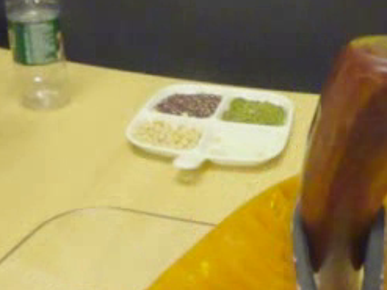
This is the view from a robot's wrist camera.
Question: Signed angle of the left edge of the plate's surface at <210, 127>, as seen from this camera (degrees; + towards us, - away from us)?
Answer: -2

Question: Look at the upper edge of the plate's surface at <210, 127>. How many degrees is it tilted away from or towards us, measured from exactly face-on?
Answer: 59 degrees away from us.

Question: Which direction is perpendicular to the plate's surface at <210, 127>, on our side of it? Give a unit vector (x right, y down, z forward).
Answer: [-0.04, -0.84, -0.55]

